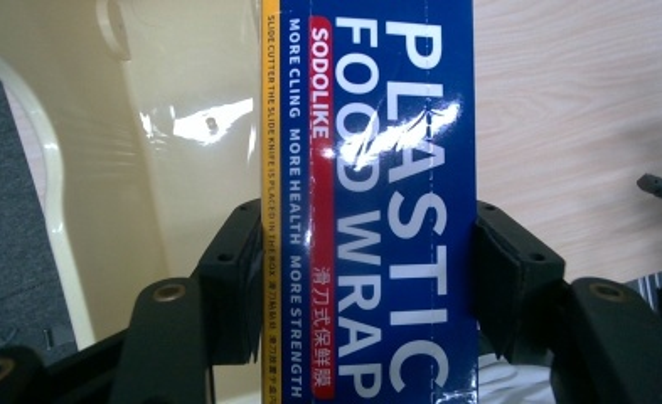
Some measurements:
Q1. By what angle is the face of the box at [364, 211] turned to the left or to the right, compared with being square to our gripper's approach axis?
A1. to the right by 6°

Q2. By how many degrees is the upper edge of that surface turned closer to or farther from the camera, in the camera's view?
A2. farther from the camera by 2°

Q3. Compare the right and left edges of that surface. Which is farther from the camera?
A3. the right edge

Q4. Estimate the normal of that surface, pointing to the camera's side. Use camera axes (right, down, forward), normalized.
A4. [0.12, -0.06, -0.99]

